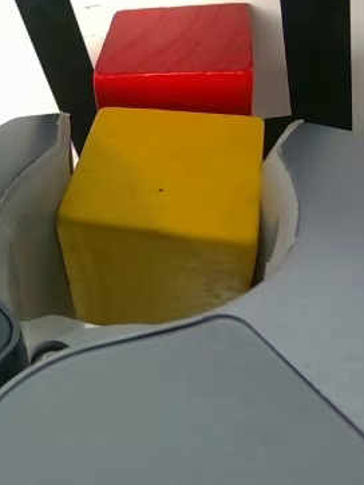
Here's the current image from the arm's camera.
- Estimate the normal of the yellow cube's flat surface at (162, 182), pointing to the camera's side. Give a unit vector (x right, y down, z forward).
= x=0.01, y=-0.56, z=-0.83
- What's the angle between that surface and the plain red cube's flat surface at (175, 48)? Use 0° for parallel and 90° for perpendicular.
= 7°
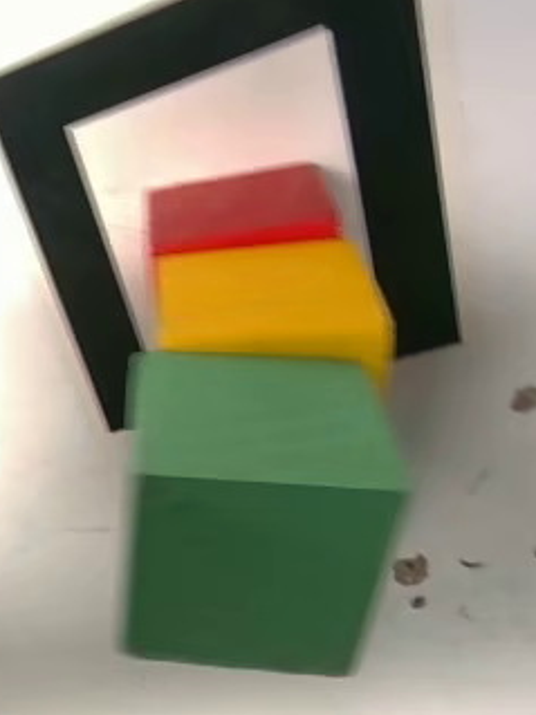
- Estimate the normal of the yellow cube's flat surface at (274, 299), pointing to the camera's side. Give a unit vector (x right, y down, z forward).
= x=-0.02, y=-0.86, z=-0.51
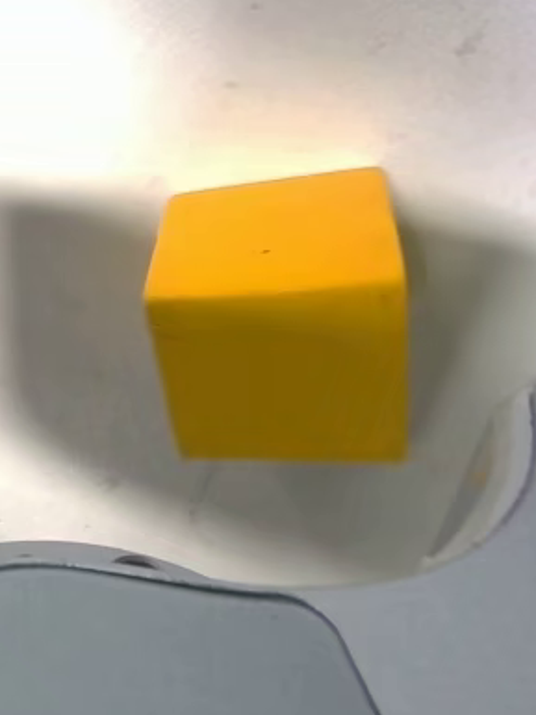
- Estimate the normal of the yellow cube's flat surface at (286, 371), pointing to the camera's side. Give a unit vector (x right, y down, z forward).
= x=-0.02, y=0.61, z=-0.79
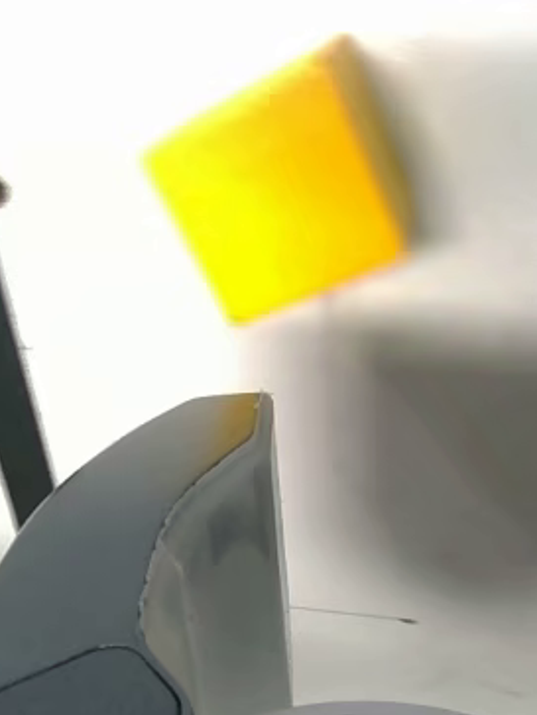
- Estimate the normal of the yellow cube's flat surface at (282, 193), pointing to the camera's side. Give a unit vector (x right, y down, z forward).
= x=-0.16, y=0.45, z=-0.88
